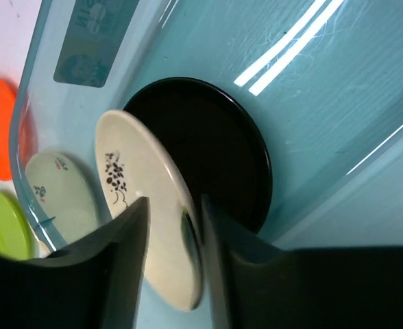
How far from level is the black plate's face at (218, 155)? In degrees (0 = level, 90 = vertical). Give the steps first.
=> Normal (right, down, forward): x=-0.45, y=0.17, z=-0.88
Up: x=-0.46, y=0.17, z=-0.87
Result: 1 deg.
